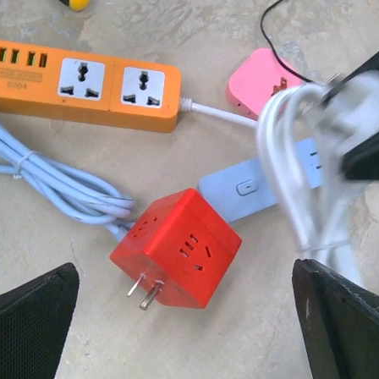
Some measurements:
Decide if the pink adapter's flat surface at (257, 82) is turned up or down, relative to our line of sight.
up
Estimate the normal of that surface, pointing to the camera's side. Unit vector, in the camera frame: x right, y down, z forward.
(0.07, -0.22, -0.97)
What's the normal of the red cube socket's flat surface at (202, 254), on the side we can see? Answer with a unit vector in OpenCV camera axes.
(0.52, -0.19, -0.83)
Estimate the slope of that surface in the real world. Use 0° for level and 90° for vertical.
24 deg
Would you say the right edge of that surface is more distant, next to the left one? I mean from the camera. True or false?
true
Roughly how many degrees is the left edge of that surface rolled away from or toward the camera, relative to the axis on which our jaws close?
34 deg toward the camera
